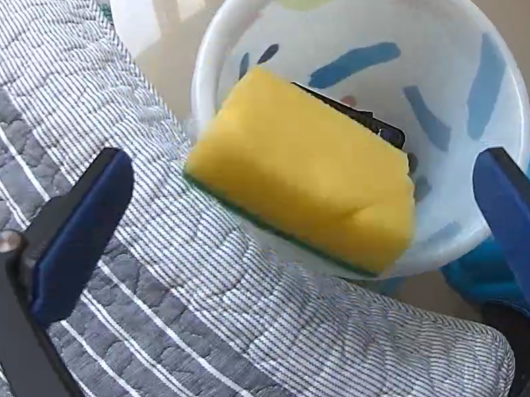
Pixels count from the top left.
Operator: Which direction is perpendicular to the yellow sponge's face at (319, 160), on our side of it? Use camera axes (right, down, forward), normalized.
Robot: [0.35, -0.50, -0.79]
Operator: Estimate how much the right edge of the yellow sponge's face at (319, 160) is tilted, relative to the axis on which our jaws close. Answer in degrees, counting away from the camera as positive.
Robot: 23
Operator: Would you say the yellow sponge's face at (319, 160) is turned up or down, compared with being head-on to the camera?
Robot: up
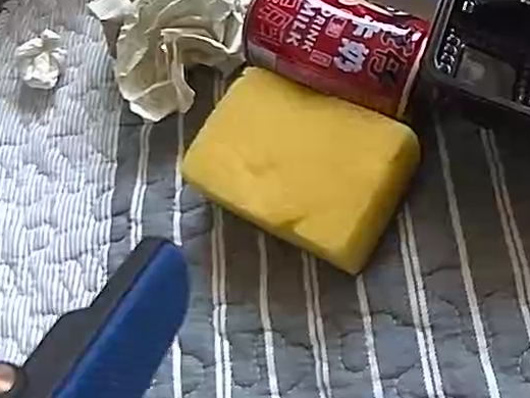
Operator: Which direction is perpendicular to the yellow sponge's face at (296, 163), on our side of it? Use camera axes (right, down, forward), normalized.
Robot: [-0.33, -0.36, -0.87]
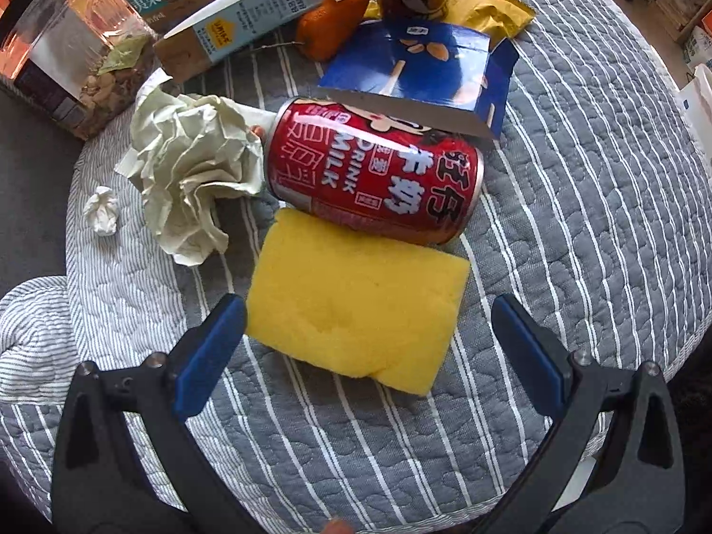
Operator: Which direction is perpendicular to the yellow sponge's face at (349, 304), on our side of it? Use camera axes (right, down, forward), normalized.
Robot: [-0.07, 0.01, -1.00]
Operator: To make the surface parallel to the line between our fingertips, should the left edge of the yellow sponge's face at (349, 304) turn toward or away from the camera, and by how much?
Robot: turn it toward the camera by 3°
